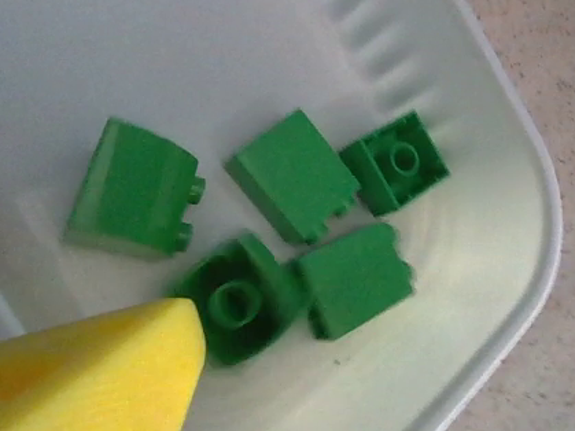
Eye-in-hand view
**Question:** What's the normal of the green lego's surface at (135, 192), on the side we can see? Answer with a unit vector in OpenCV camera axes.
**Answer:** [0.36, -0.18, -0.92]

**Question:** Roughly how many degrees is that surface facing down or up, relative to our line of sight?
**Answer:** 12 degrees up.

